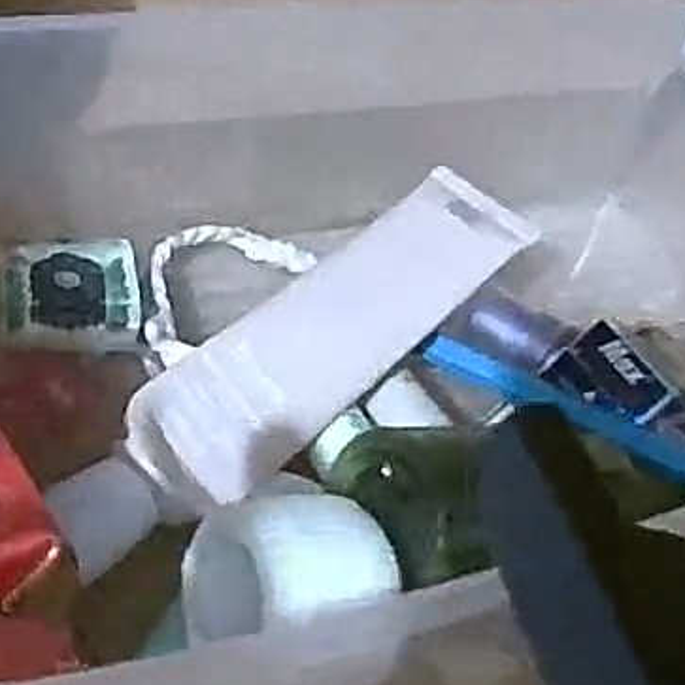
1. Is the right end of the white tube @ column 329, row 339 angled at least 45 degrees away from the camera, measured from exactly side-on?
No.
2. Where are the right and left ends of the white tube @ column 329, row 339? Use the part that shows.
column 503, row 187 and column 151, row 486
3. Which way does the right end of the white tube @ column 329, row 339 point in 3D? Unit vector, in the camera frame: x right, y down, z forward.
x=0.65, y=-0.56, z=0.51
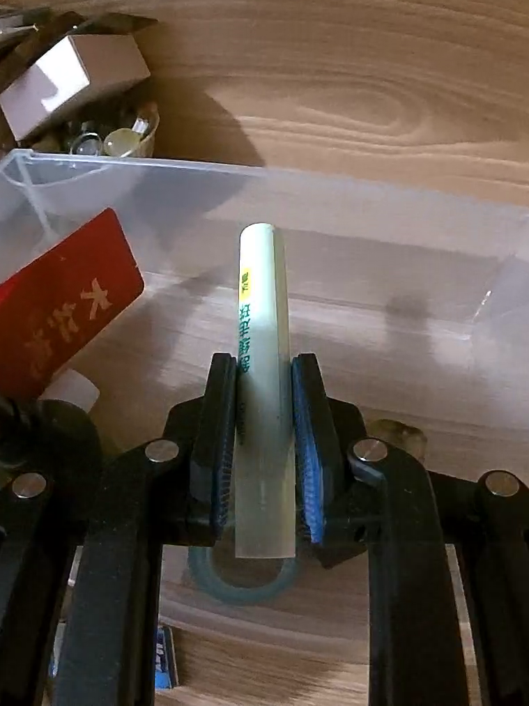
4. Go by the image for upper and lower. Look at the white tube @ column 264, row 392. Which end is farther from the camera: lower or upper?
Upper.
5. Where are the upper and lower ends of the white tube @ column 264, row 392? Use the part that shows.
column 261, row 223 and column 265, row 558
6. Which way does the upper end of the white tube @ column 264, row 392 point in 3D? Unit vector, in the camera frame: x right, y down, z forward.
x=-0.01, y=-0.90, z=0.43
